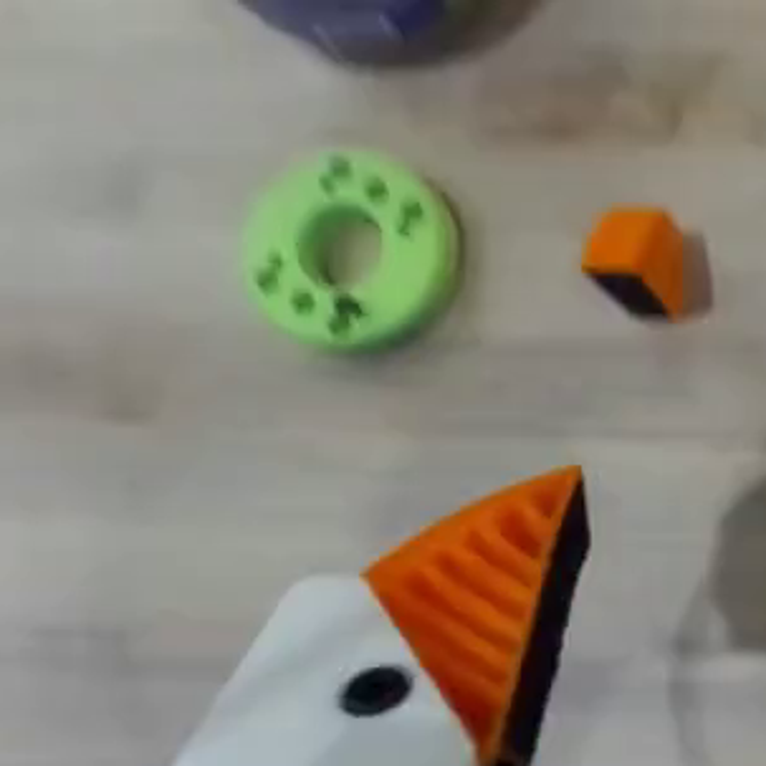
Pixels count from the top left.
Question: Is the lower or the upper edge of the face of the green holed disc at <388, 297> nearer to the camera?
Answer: the lower edge

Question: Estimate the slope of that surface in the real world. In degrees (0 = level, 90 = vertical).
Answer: 1°

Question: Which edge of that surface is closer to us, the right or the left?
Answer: the right edge

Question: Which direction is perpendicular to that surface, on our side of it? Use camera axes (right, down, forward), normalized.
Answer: (-0.45, -0.16, -0.88)

